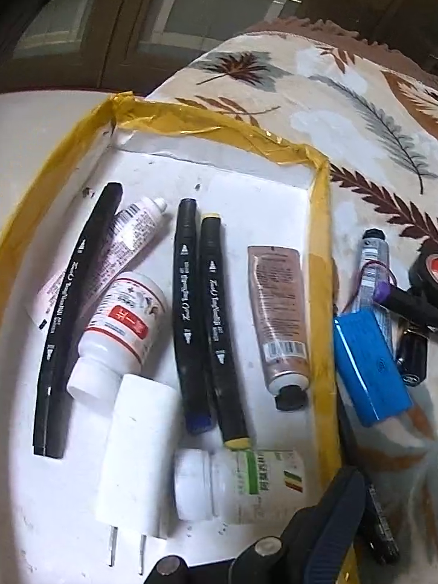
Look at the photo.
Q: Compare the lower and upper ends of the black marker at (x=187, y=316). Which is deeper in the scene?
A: the upper end
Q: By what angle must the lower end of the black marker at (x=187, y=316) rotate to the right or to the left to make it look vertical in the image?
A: turn it 3° to the left
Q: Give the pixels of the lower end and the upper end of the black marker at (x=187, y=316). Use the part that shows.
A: (x=202, y=433) and (x=189, y=198)
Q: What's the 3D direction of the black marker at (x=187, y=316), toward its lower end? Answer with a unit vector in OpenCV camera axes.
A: (0.10, 0.83, -0.55)
